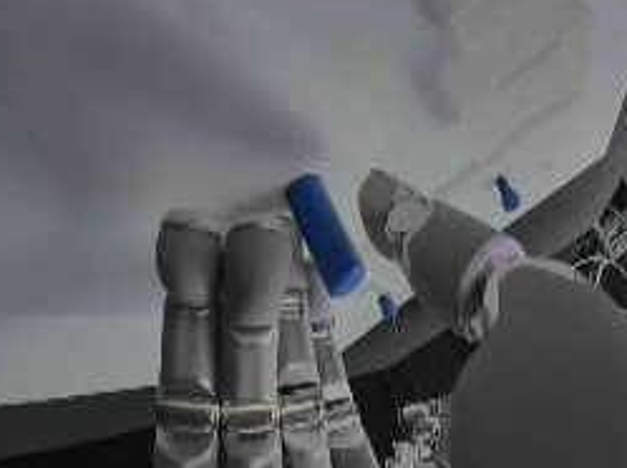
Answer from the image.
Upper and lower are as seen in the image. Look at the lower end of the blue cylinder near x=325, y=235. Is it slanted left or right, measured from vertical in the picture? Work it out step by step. Ends: lower x=350, y=291; upper x=300, y=178
Result: right
